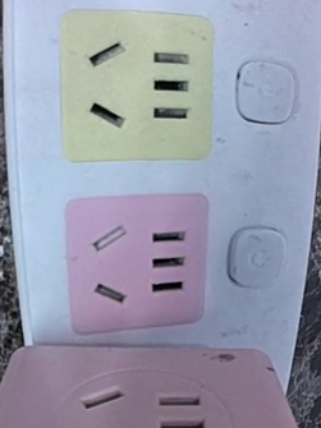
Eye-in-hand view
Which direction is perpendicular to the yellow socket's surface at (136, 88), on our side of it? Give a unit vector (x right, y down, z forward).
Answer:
(0.27, 0.20, -0.94)
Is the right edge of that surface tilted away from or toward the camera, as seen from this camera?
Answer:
away
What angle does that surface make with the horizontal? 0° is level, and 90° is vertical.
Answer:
0 degrees
